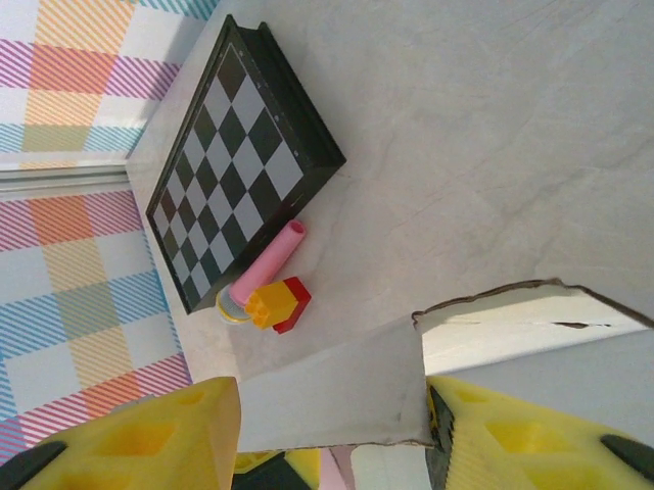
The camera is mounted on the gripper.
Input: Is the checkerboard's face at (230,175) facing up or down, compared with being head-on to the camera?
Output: down
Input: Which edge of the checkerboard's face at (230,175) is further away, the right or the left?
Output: left
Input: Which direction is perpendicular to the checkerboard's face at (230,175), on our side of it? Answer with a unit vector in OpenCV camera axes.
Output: x=-0.71, y=0.19, z=-0.68
